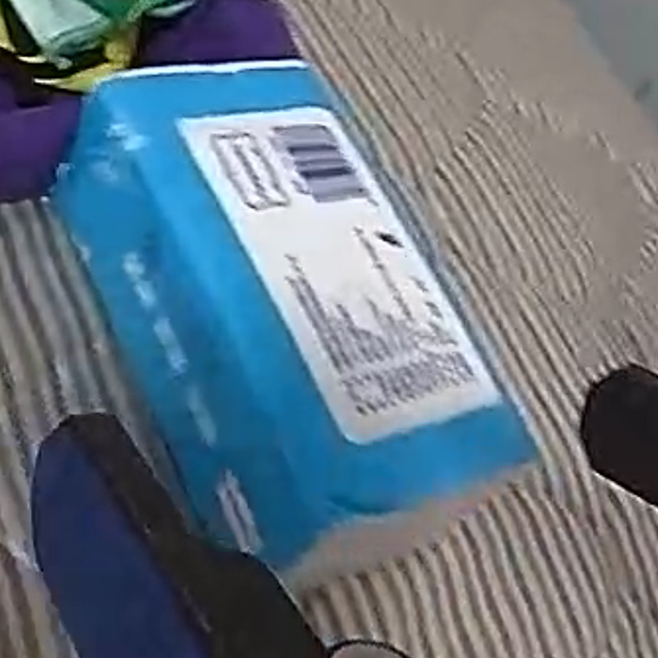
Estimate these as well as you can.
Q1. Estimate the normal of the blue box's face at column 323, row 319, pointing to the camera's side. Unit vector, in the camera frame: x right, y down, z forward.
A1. [0.46, -0.56, -0.69]

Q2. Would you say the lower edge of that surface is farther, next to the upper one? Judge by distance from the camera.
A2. No.

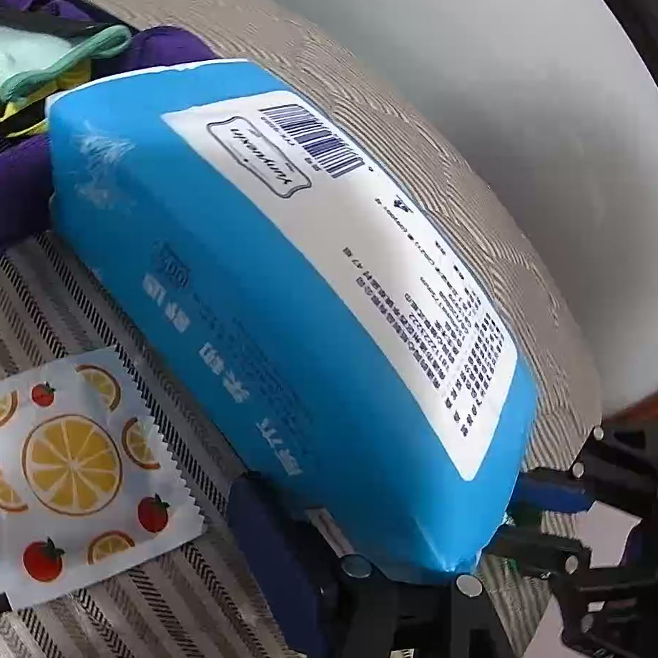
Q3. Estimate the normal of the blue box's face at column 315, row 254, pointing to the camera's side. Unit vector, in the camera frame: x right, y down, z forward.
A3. [0.54, -0.43, -0.72]

